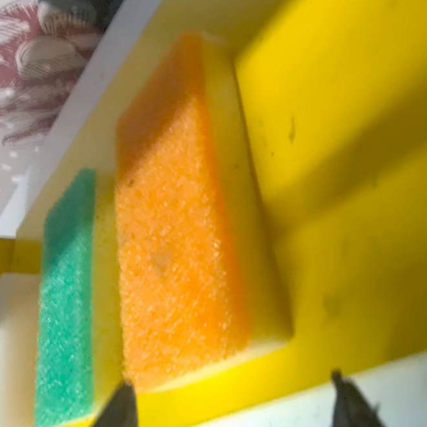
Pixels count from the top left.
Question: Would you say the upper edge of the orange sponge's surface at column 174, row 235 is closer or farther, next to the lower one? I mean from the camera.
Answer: farther

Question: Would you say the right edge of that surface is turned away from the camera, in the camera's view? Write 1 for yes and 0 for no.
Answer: 0

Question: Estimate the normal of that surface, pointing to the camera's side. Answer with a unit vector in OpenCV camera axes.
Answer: x=-0.80, y=-0.11, z=-0.59

